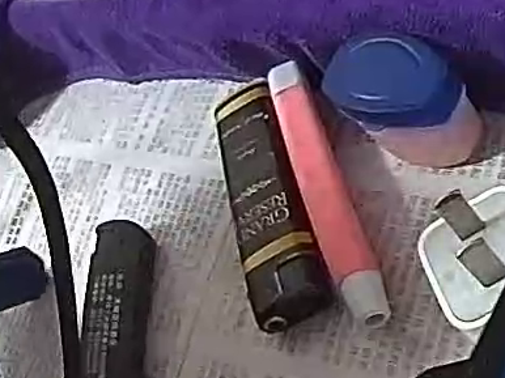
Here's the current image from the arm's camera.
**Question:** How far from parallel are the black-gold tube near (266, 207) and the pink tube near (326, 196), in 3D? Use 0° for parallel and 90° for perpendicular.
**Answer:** 3°

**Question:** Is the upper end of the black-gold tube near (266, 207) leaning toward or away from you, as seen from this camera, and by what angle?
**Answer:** Away by 39°

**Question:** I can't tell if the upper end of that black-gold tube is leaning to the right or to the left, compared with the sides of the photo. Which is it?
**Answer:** Left

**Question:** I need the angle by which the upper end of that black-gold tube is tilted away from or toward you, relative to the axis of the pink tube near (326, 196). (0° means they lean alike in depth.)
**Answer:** Away by 1°

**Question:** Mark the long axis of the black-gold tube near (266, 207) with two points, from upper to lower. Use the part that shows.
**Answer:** (238, 87) and (300, 325)

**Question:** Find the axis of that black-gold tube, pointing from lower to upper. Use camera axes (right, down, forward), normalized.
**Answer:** [-0.18, -0.75, 0.63]

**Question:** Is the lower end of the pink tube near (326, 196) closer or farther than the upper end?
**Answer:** Closer

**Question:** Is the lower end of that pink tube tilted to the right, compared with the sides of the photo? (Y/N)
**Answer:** Y

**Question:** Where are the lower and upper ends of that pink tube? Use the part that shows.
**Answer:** (379, 326) and (281, 64)

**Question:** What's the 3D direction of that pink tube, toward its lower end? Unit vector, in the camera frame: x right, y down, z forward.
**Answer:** [0.23, 0.75, -0.62]

